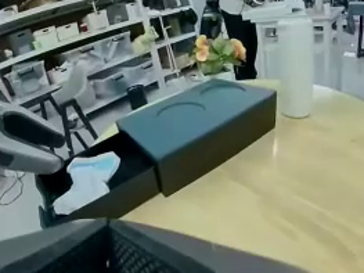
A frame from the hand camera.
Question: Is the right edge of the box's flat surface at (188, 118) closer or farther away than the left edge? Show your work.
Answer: Normal (right, down, forward): x=-0.14, y=-0.84, z=-0.53
Result: Closer

